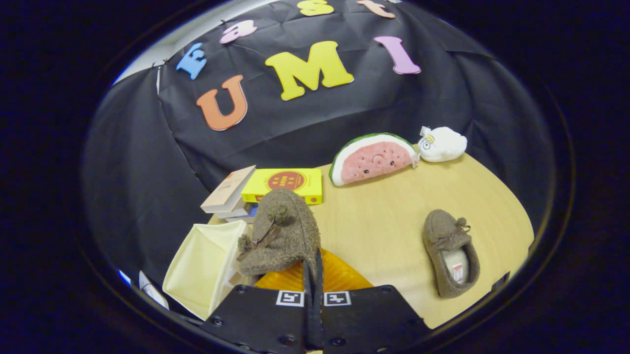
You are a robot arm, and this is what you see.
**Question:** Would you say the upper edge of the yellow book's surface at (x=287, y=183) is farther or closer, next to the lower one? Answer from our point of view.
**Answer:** Farther.

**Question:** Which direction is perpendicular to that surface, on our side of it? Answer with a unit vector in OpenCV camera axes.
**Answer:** x=0.00, y=-0.81, z=-0.58

